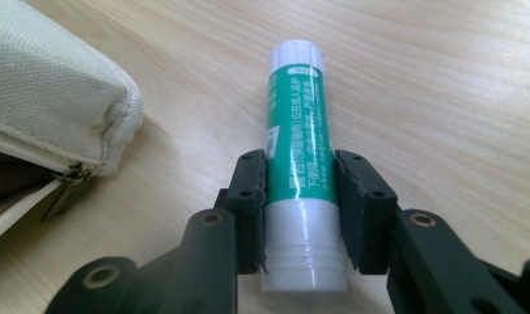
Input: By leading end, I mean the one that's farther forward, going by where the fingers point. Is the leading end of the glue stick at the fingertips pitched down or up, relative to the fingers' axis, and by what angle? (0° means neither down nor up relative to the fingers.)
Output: up by 47°
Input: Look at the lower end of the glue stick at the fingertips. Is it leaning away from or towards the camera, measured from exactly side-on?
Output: towards
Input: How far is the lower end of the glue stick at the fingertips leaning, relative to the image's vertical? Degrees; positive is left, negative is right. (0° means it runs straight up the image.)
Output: -3
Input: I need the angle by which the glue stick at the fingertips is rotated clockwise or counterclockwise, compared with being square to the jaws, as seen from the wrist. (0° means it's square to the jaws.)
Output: counterclockwise by 1°
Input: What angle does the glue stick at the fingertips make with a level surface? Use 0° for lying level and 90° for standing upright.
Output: 2°
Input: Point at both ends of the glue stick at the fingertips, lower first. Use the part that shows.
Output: (304, 291) and (293, 39)
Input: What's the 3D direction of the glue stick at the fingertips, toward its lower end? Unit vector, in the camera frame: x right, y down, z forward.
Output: x=-0.01, y=0.90, z=-0.43
